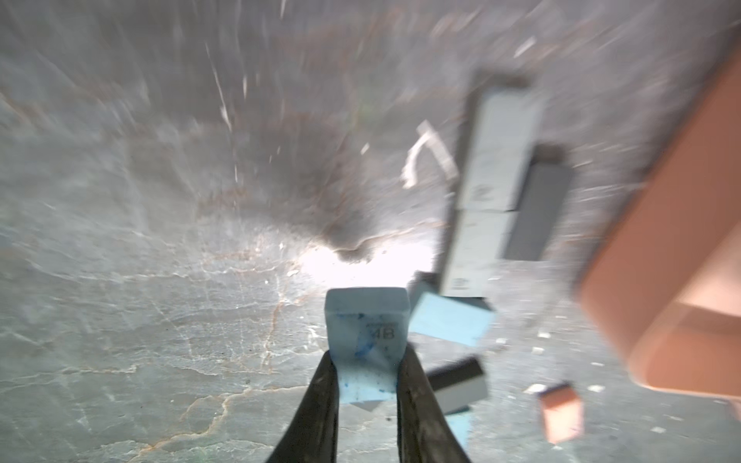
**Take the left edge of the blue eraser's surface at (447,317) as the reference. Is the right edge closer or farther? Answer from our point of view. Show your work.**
Normal (right, down, forward): (0.10, 0.44, -0.89)
Result: Farther.

